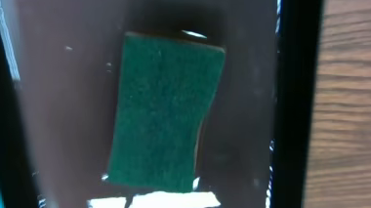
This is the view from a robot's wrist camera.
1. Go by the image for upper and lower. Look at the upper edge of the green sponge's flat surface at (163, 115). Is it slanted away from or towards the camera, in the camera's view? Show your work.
Normal (right, down, forward): [0.05, 0.28, -0.96]
Result: Towards.
